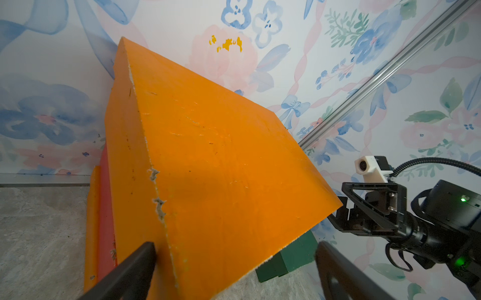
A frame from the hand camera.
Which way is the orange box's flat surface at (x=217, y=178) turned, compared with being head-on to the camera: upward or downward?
Upward

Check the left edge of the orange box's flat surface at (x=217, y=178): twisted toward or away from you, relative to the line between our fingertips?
Toward me

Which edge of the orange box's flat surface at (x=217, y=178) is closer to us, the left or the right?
The left edge

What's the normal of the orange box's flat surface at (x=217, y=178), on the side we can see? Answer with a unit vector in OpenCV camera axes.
[0.61, -0.64, -0.47]

